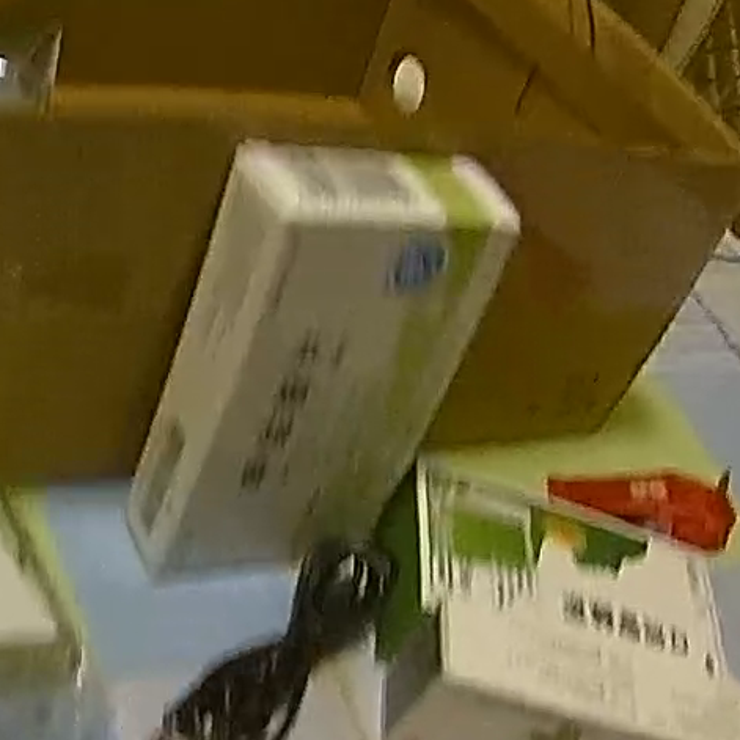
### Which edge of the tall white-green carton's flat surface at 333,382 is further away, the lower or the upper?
Lower.

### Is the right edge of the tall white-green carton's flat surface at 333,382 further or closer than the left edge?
Further.

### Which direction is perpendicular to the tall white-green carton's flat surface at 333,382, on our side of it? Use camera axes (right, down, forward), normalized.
[0.46, 0.66, -0.59]

